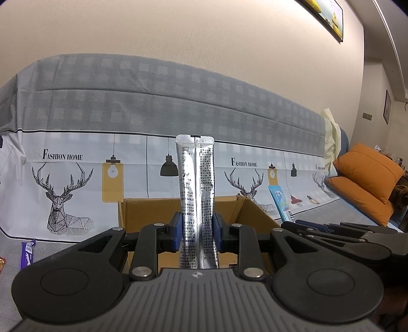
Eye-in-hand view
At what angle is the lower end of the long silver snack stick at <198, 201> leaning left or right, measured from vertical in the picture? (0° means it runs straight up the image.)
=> 2° right
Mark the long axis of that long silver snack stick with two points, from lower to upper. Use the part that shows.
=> <200, 268> and <195, 134>
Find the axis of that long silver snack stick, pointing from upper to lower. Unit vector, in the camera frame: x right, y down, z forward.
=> [0.04, 0.97, -0.23]
